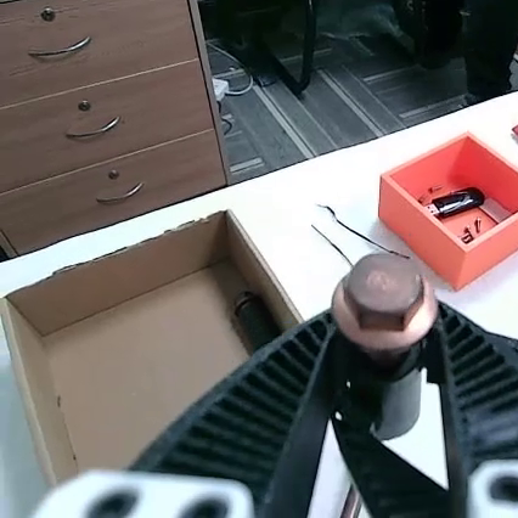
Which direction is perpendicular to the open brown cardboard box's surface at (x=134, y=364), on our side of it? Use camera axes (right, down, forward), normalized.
(-0.12, -0.62, -0.78)
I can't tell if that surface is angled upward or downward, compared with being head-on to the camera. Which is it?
up
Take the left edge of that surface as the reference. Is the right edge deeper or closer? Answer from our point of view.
closer
